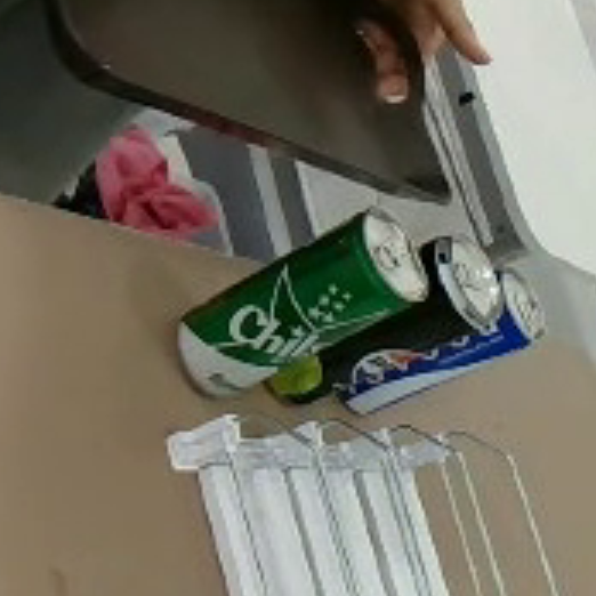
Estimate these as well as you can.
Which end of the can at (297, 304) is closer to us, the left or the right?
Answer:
right
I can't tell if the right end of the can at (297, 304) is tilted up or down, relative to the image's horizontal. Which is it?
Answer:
up
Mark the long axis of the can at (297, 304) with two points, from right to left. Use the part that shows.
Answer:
(410, 241) and (186, 369)
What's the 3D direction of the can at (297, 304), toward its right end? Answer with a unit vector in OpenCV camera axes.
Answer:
(0.76, -0.43, -0.48)
